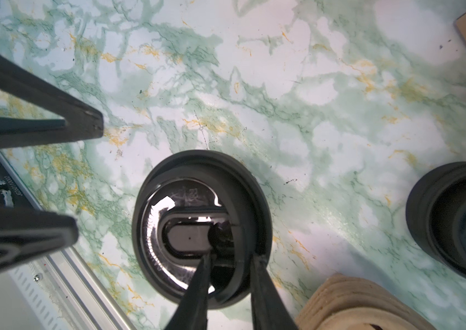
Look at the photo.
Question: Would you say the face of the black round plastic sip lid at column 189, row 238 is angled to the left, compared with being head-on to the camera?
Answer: Yes.

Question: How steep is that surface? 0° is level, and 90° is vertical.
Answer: 5 degrees.

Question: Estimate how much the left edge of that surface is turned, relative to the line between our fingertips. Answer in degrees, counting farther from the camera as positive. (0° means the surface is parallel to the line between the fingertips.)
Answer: 20

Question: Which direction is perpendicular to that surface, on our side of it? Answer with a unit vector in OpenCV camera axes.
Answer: (-0.31, 0.05, -0.95)

